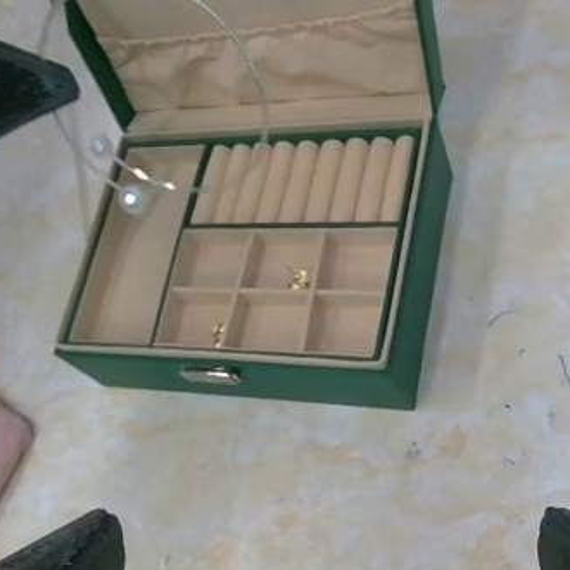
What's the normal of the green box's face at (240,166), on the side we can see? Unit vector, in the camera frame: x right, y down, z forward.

[-0.38, -0.37, -0.85]

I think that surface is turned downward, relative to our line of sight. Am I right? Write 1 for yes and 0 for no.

0

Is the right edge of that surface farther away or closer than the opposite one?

closer

